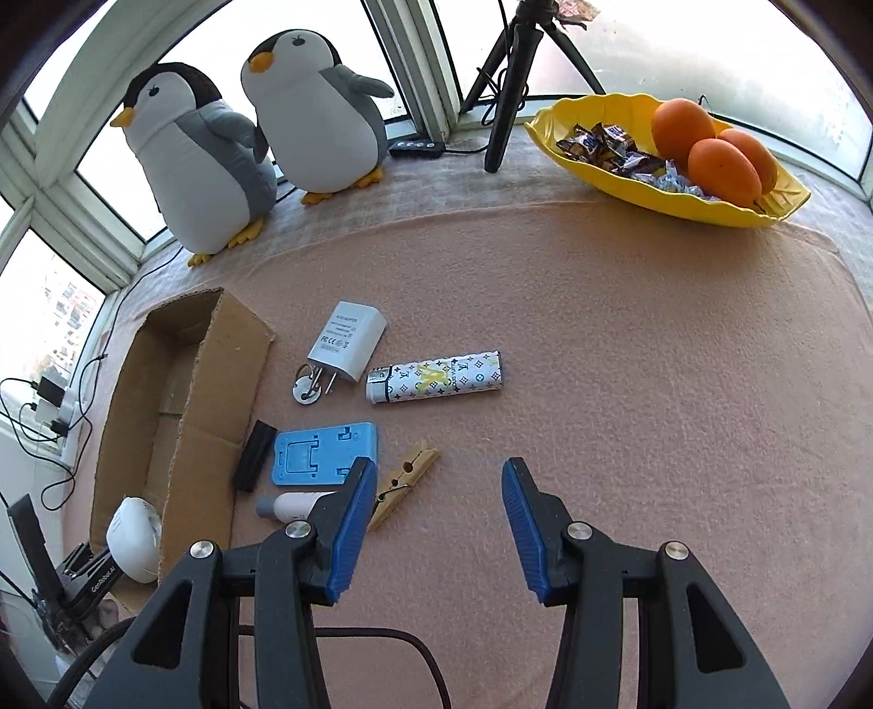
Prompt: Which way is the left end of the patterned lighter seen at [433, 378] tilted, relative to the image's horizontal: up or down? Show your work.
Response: Ends: left [366, 389]; right [501, 367]
Result: down

